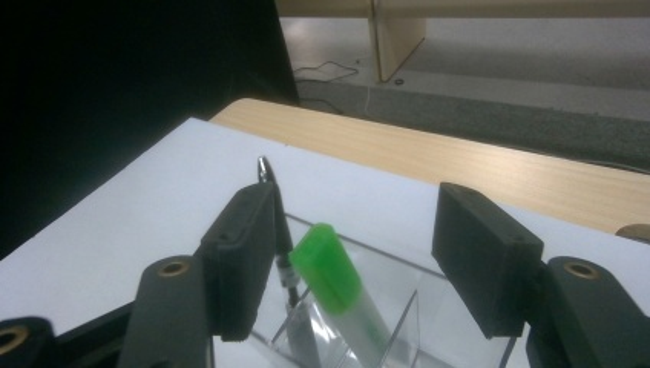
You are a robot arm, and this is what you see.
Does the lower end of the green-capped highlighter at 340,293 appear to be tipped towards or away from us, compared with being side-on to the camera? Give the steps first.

Ends: lower 381,362; upper 304,231
Axis, upper to lower (right, down, forward): [0.40, 0.79, 0.46]
Result: Away

